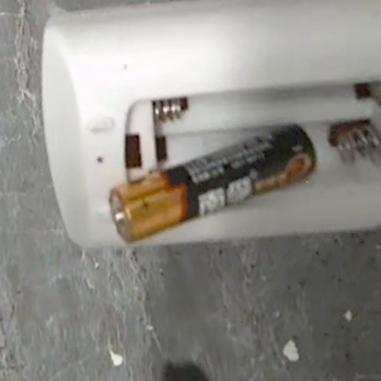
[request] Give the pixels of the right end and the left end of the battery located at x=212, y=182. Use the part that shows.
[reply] x=312, y=143 and x=114, y=220
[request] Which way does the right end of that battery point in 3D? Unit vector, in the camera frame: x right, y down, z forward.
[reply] [0.89, -0.33, 0.31]
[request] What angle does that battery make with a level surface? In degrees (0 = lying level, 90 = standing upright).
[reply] 5 deg.
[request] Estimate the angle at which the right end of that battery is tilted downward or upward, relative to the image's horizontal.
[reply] 21 deg upward.
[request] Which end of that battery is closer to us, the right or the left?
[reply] The left end.
